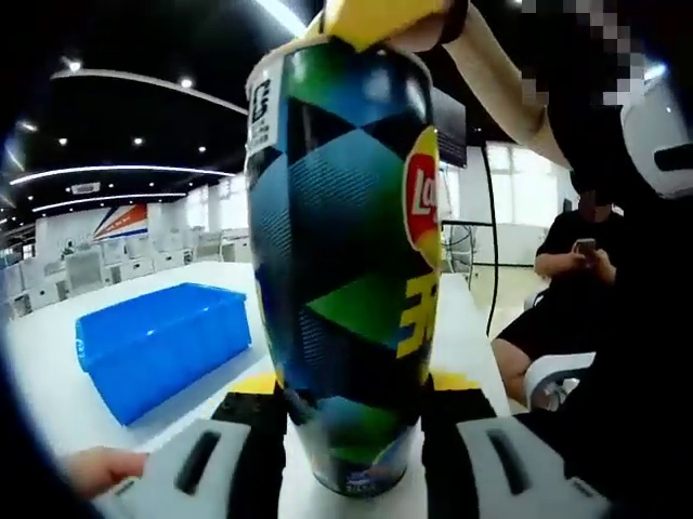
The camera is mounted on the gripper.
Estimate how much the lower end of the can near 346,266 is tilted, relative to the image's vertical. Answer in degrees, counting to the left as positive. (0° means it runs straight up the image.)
-4
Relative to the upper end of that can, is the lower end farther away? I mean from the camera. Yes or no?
yes
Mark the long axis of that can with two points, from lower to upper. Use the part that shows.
363,496 and 335,35
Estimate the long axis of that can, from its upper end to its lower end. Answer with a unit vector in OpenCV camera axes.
x=0.06, y=0.98, z=0.20
